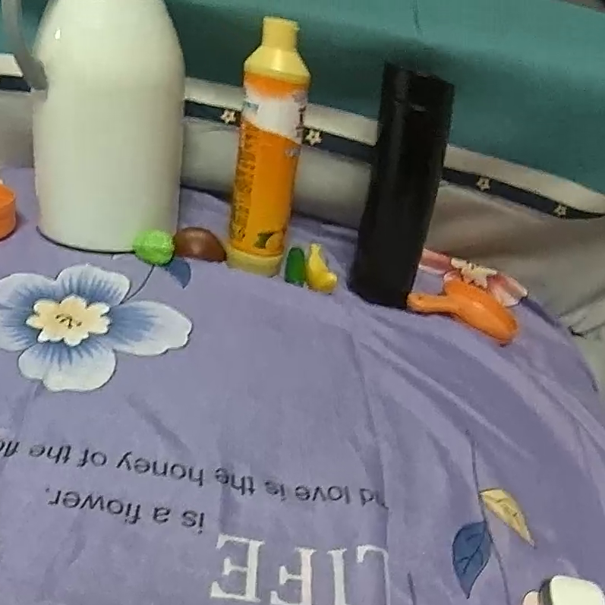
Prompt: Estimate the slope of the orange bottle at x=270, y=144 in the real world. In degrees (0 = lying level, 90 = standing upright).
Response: 87°.

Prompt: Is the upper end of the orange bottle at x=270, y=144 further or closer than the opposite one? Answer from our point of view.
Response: Closer.

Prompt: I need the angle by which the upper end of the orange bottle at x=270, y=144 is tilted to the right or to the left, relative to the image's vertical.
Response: 7° right.

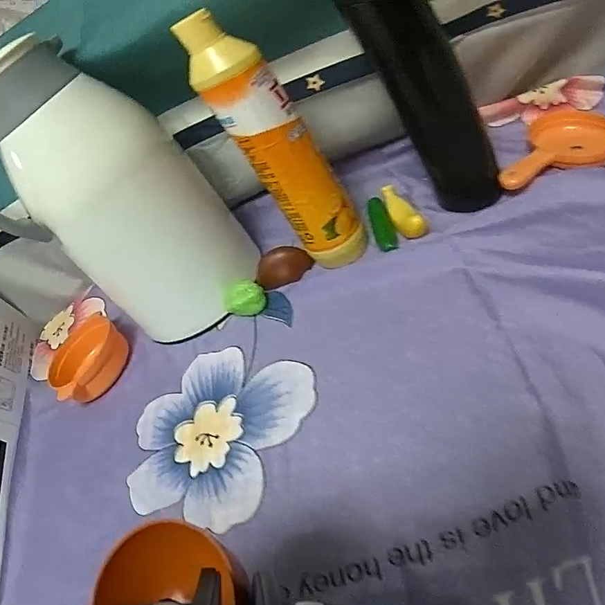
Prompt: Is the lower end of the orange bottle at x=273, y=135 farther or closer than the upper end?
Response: Farther.

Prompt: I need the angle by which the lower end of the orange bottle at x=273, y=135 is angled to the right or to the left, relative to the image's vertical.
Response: 33° right.

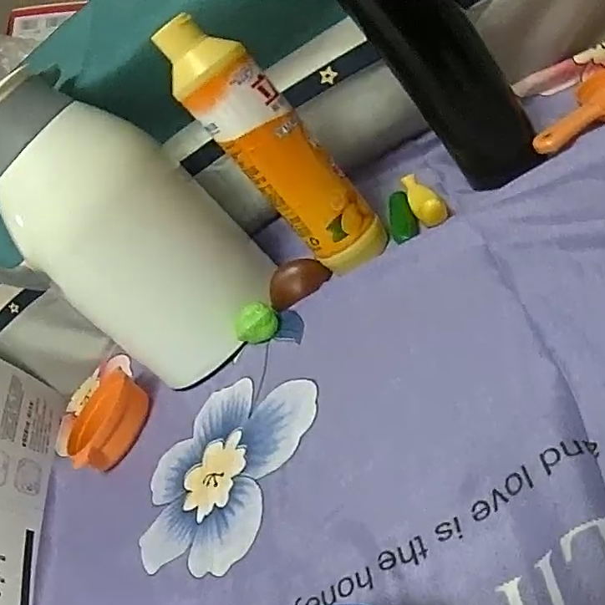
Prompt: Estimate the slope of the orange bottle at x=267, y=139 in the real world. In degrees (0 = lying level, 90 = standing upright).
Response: 87°.

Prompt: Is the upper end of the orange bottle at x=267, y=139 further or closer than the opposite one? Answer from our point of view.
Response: Closer.

